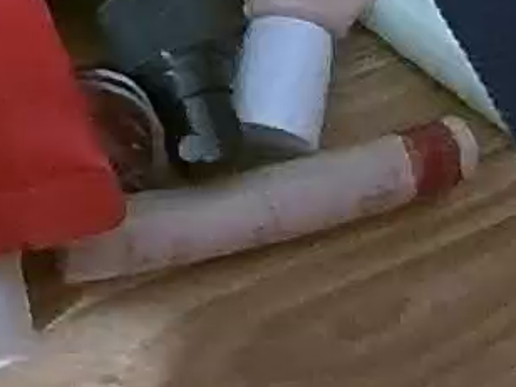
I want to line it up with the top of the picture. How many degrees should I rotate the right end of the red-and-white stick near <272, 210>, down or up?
Turn it down by 16°
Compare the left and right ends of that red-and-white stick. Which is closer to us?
The left end
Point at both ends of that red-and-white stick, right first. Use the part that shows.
<480, 141> and <58, 259>
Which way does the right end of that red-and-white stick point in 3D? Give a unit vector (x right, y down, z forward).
x=0.89, y=-0.23, z=0.40
